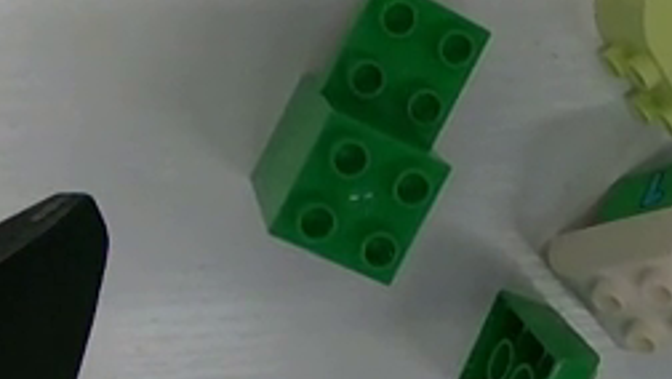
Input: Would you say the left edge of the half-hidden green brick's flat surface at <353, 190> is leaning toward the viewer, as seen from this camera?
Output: Yes
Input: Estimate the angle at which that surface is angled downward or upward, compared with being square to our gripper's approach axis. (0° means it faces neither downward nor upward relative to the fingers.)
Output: 40 deg up
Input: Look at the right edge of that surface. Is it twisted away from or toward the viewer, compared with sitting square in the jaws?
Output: Away
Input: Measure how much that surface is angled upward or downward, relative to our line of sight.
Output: 15 deg down
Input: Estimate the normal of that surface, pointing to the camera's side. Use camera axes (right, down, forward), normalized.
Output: x=0.15, y=0.25, z=-0.96
